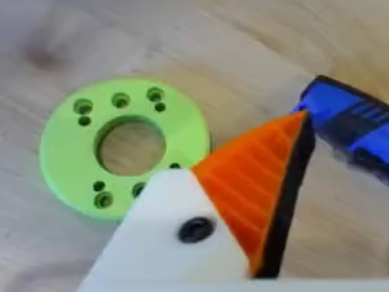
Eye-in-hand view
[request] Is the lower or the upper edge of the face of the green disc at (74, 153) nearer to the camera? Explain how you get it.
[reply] Normal (right, down, forward): [0.06, -0.18, -0.98]
Result: lower
